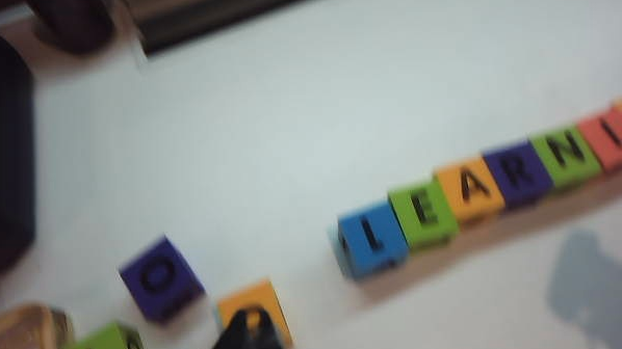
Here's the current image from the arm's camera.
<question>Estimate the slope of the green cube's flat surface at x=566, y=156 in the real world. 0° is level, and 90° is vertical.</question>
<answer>0 degrees</answer>
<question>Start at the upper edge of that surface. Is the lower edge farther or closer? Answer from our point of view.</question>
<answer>closer</answer>
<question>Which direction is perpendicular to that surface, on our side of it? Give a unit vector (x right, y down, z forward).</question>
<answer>(-0.04, -0.40, -0.92)</answer>
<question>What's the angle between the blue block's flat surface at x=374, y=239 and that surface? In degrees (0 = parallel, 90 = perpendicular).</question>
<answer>0 degrees</answer>
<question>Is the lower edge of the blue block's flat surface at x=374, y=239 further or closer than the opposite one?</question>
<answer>closer</answer>
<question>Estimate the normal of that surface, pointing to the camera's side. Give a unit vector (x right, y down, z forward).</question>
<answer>(-0.05, -0.40, -0.92)</answer>
